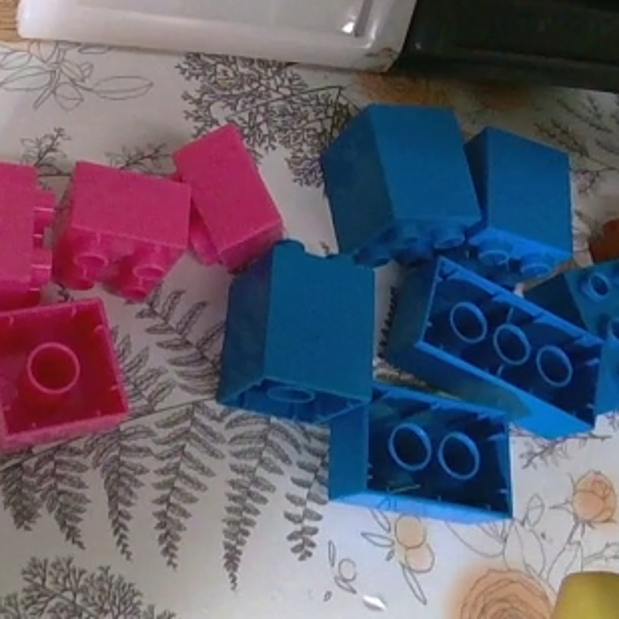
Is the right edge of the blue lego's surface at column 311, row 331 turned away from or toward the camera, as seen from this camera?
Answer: away from the camera
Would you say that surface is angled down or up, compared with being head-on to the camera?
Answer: up
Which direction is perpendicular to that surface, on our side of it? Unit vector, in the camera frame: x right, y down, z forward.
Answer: [0.45, -0.33, -0.83]
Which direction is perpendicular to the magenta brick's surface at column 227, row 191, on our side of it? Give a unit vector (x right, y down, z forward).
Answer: [0.06, -0.17, -0.98]
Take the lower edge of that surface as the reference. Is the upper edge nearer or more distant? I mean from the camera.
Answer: more distant
